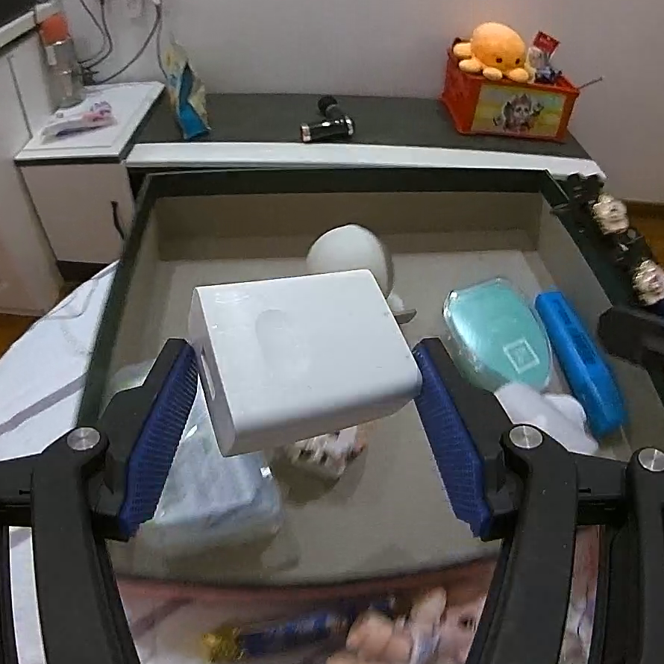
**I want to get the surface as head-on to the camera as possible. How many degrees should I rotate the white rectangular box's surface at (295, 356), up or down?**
turn it 27° down

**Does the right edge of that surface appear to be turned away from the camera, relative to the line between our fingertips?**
yes

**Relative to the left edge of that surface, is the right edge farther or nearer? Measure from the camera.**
farther

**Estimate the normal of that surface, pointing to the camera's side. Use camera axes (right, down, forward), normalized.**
x=0.29, y=-0.49, z=-0.82

